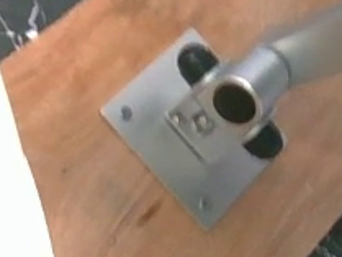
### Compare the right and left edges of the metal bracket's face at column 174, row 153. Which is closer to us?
left

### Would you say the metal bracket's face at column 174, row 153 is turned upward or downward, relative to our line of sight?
up

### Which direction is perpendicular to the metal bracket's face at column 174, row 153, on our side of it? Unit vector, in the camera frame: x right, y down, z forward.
(0.47, -0.37, -0.80)

